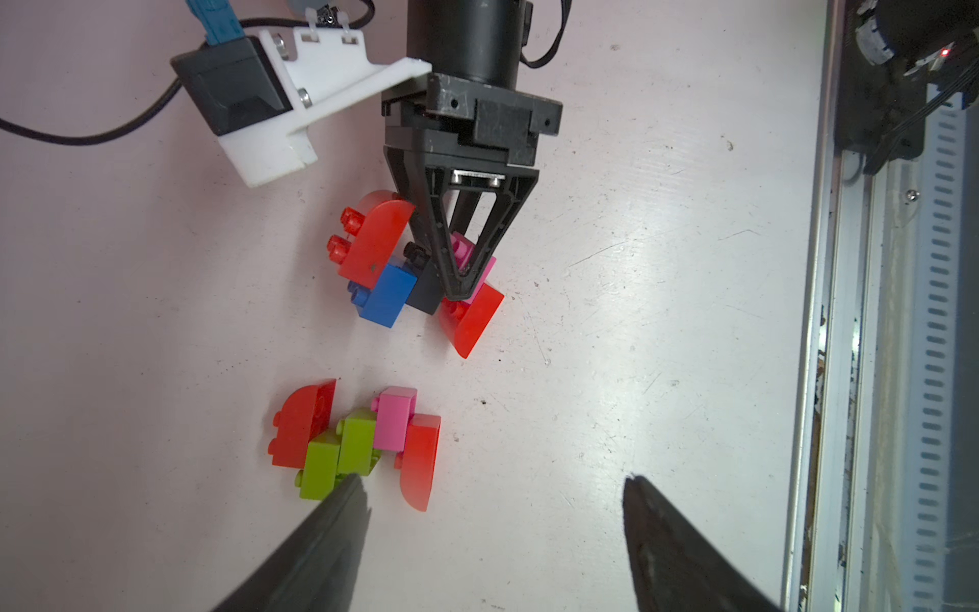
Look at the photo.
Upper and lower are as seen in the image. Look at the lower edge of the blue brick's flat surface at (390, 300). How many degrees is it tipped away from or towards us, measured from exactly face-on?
away from us by 29 deg
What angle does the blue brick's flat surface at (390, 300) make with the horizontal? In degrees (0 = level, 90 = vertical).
37 deg
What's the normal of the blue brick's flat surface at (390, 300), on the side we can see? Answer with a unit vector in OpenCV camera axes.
(0.33, 0.49, -0.81)
